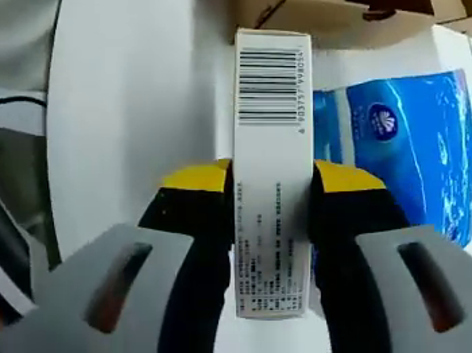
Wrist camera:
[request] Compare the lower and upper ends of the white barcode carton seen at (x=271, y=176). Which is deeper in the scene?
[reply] lower
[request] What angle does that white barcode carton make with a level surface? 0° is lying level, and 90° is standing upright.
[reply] 2 deg
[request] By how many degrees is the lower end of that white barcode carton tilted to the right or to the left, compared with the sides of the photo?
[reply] left by 1 deg
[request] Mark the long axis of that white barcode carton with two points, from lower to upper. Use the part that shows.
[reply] (x=267, y=318) and (x=273, y=30)
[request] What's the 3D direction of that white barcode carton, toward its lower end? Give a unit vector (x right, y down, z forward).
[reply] x=-0.02, y=0.99, z=0.17
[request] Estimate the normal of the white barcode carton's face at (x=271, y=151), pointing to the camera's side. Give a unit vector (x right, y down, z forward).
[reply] x=-0.01, y=0.16, z=-0.99
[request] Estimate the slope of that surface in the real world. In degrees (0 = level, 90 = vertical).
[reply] 18 deg
